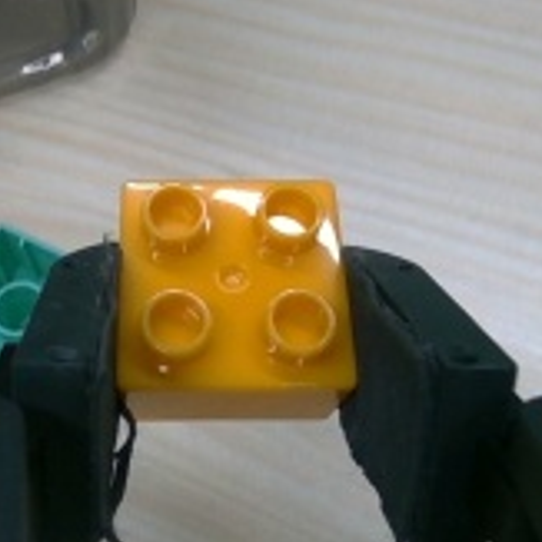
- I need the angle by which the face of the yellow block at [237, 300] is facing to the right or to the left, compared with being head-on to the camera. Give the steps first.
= Normal (right, down, forward): [0.09, -0.44, -0.89]
Result: to the right by 3°
